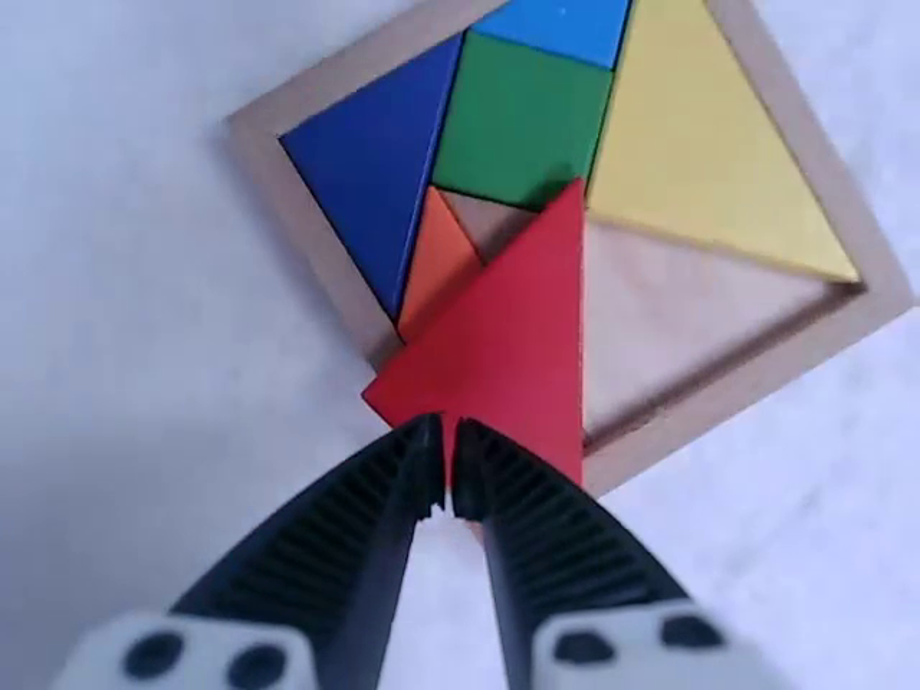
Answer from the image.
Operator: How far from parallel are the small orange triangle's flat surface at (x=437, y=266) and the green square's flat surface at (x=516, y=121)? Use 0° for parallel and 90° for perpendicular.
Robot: 1°.
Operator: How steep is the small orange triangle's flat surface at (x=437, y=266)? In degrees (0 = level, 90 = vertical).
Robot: 2°.
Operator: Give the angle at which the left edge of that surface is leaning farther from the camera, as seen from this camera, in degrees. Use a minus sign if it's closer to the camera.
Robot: -1
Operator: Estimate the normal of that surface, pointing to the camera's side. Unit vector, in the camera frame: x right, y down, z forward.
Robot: [0.05, 0.04, -1.00]
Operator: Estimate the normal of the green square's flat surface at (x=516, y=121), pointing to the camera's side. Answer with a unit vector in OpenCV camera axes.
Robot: [0.06, 0.03, -1.00]
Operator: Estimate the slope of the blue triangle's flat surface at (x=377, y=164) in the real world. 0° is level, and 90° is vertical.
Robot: 3°.
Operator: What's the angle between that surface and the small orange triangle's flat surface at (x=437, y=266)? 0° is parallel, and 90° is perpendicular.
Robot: 2°.
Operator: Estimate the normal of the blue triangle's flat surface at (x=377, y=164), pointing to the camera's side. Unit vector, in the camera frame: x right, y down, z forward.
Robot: [0.04, 0.01, -1.00]
